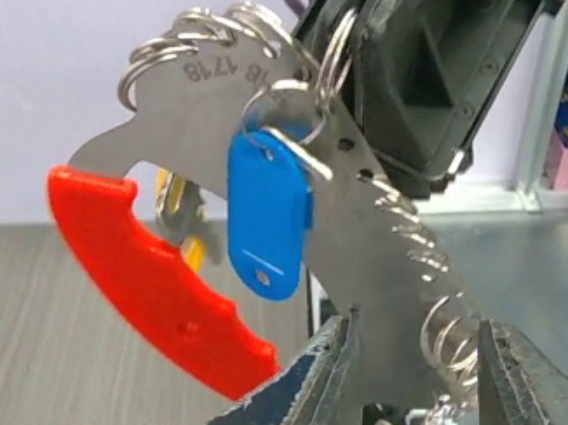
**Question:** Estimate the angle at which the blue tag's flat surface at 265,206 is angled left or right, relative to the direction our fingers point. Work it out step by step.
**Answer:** Normal (right, down, forward): x=-0.15, y=0.30, z=-0.94
Fingers: x=0.14, y=-0.73, z=0.67
Result: 3° right.

